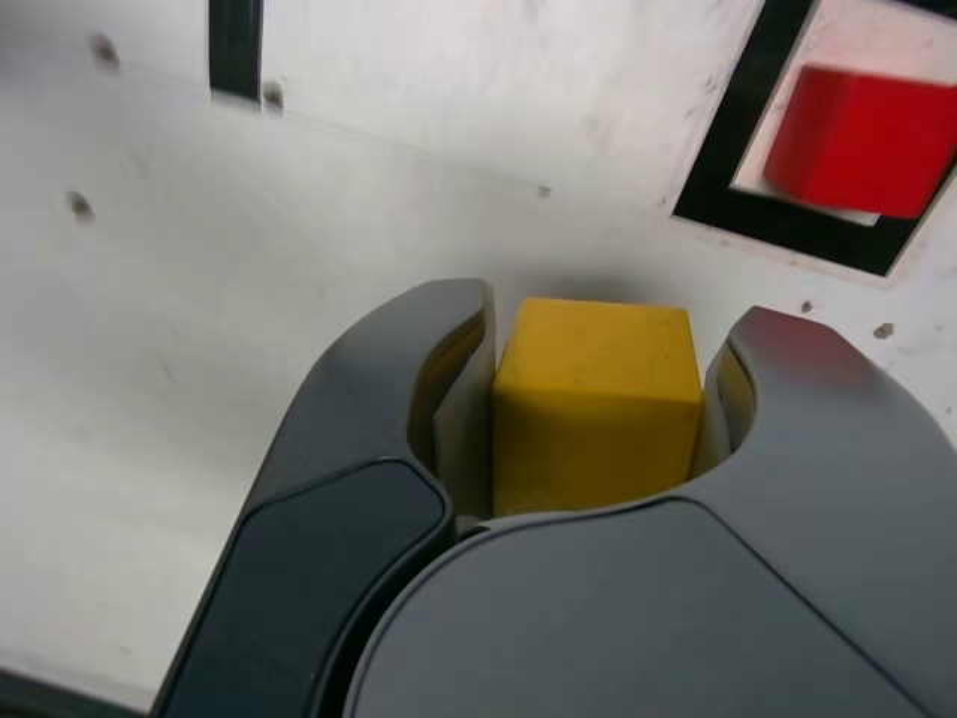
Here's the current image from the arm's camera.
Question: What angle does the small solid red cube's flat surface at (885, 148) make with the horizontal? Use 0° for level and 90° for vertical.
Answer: 6°

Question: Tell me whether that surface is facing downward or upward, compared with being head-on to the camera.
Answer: Down

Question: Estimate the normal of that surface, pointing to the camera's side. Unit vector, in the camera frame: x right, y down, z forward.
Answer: [-0.15, 0.48, -0.86]

